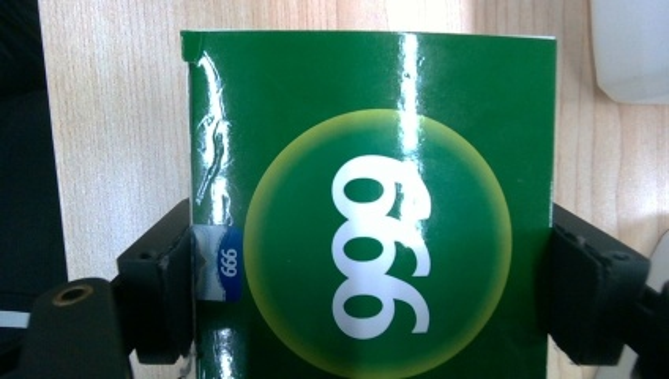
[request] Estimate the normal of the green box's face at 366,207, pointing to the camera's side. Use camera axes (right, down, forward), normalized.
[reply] [0.02, 0.09, -1.00]
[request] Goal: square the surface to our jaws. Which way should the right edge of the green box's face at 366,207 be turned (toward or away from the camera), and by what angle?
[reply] Turn it toward the camera by 1°.
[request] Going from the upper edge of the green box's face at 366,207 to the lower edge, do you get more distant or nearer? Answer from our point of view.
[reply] More distant.
